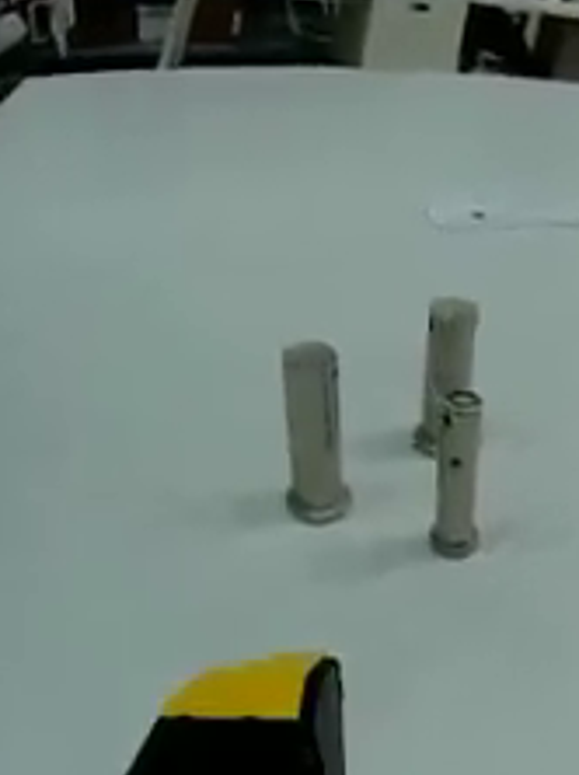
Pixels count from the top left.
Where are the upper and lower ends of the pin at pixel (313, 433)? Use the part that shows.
(310, 343) and (319, 522)

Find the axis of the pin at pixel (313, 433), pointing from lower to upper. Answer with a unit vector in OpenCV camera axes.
[-0.03, -0.83, -0.56]

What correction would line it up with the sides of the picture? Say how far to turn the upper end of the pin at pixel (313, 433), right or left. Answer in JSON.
{"turn": "right", "degrees": 3}

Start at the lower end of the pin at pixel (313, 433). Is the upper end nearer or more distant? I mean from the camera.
nearer

